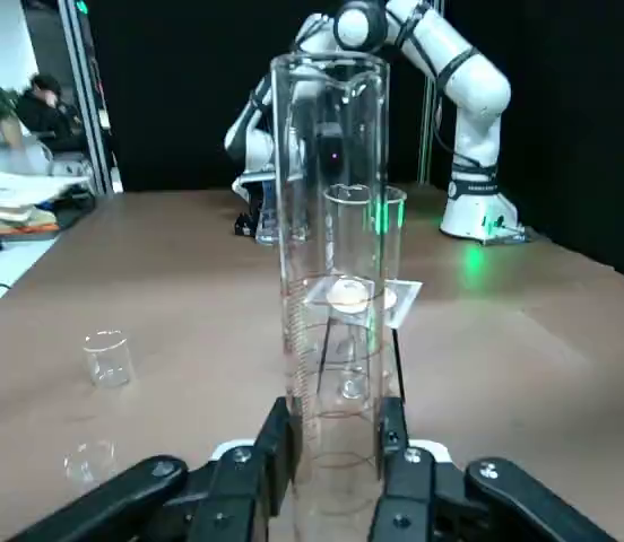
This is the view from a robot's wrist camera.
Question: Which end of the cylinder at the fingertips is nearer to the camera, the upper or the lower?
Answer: upper

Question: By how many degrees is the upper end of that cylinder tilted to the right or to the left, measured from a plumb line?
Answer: left by 1 degree

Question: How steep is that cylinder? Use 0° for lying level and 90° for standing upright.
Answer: 79 degrees

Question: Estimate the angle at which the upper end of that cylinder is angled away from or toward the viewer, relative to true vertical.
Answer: away by 11 degrees

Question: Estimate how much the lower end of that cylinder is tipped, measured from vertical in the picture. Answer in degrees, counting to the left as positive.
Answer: -1

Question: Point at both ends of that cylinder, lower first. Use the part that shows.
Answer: x=336, y=541 and x=330, y=52

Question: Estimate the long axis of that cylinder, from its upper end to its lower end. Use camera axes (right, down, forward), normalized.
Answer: x=0.02, y=0.98, z=0.21

